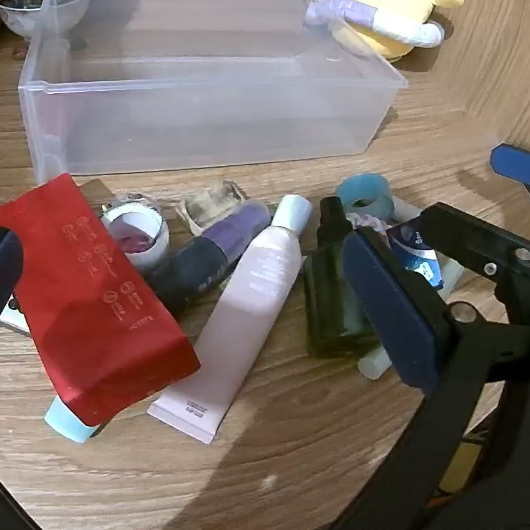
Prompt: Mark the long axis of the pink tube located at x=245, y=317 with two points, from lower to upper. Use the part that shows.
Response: x=182, y=434 and x=298, y=195

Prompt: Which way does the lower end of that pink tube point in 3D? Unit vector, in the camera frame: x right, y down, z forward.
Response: [-0.34, 0.80, -0.49]

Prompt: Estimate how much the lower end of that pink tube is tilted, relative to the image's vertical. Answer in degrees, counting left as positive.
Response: 26

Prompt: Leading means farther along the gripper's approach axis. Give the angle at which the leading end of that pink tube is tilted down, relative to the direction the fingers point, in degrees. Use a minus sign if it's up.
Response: -26

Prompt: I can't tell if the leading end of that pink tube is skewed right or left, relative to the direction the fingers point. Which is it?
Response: right

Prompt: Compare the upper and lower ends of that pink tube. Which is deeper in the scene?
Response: the upper end

